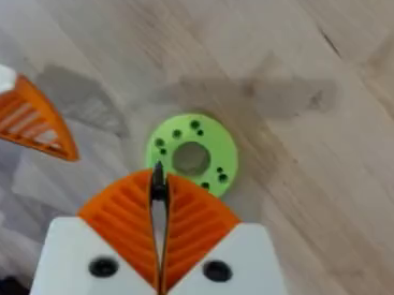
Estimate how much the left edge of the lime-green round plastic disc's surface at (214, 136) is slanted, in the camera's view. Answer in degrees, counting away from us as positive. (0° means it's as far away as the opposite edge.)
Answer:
-2
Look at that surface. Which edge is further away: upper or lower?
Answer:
Lower
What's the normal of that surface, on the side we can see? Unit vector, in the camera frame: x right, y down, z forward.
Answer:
[0.00, 0.18, -0.98]
